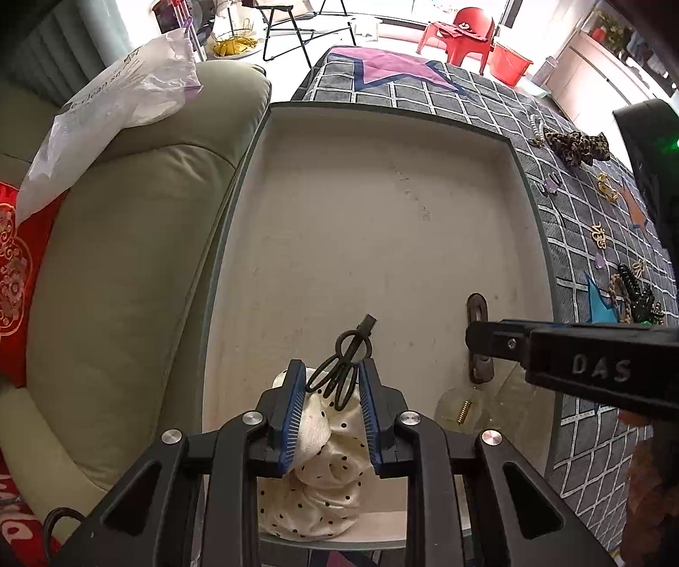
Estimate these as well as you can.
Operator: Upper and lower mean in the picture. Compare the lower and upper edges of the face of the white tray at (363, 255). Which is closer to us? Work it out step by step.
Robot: Normal (right, down, forward): [0.04, -0.31, -0.95]
Result: The lower edge.
